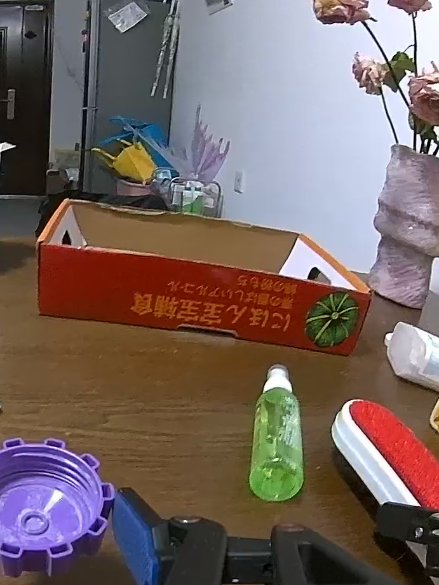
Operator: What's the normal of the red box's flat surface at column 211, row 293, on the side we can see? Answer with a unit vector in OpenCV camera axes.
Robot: (0.17, 0.40, -0.90)
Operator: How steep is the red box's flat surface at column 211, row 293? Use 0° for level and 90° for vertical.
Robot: 89°
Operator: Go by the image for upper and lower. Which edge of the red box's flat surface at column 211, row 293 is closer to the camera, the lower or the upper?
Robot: upper
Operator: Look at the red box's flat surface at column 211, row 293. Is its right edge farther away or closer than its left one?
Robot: farther away
